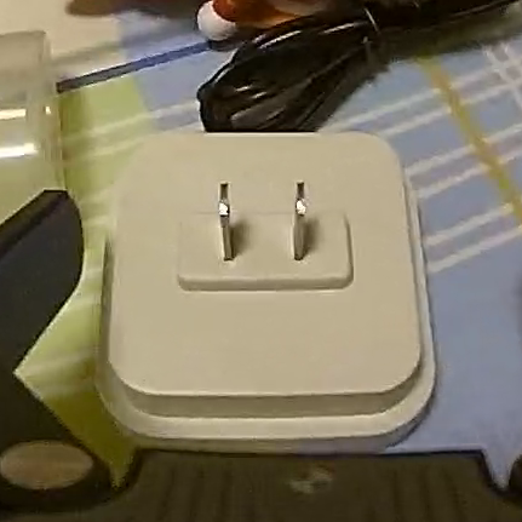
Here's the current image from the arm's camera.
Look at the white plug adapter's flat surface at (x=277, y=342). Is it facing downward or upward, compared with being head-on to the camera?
up

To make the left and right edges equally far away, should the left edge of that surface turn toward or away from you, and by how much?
turn it toward me by 1°

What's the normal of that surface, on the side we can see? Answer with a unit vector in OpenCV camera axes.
(-0.02, -0.41, -0.91)

